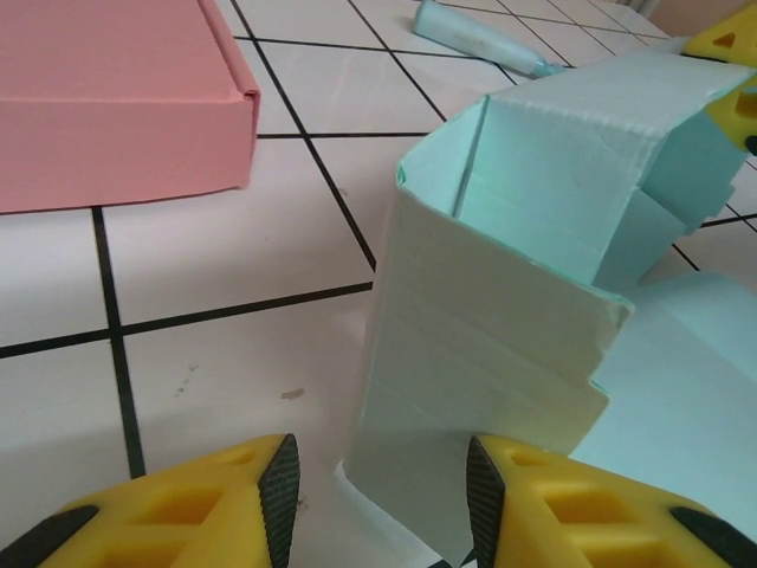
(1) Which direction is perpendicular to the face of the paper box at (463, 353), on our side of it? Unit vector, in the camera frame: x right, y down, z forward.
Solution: (-0.55, 0.47, -0.69)
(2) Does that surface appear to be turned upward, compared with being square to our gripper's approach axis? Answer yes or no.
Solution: no
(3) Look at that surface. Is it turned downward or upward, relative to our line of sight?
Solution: down
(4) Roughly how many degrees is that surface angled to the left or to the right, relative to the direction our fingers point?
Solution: 33° left
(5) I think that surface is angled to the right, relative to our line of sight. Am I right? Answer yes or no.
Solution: no
